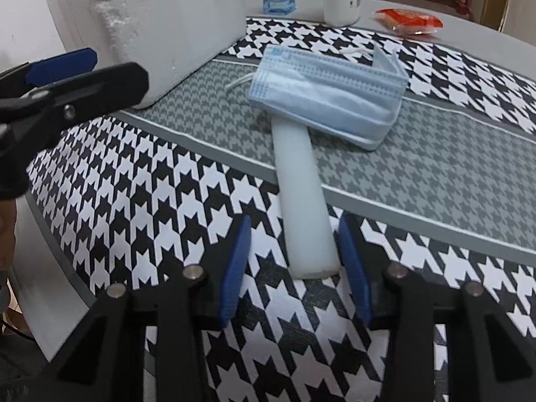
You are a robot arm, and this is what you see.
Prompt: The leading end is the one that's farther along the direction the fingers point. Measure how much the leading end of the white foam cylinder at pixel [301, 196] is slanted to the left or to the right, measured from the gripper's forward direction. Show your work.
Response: Ends: upper [286, 112]; lower [315, 280]
Axis, lower to upper (right, down, forward): (-0.07, -0.84, 0.54)
Fingers: (0.09, -0.43, 0.90)
Result: 9° to the left

